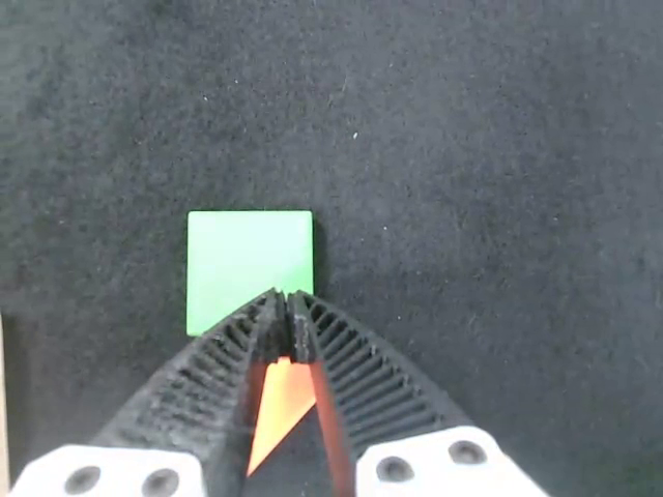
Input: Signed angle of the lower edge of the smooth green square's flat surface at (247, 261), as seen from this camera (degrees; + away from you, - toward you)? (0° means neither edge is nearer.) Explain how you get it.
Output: Normal (right, down, forward): [0.08, -0.10, -0.99]
Result: -4
